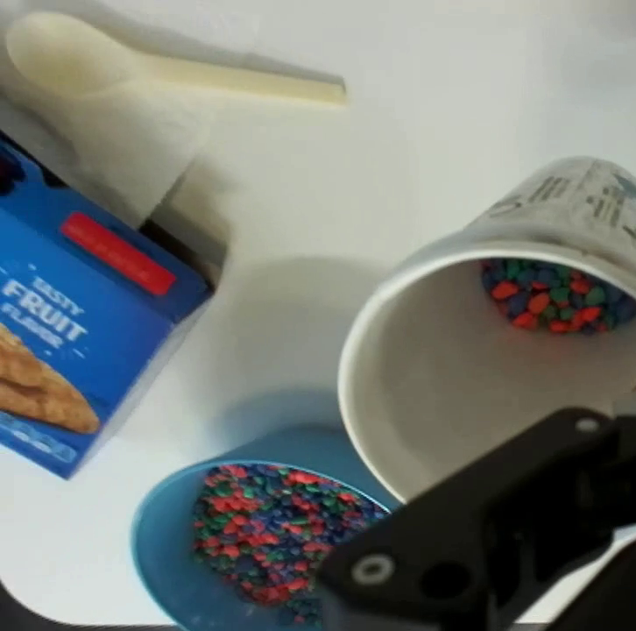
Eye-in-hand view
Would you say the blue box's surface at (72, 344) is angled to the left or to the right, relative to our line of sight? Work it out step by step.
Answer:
Normal (right, down, forward): (-0.34, 0.46, -0.82)
Result: Left.
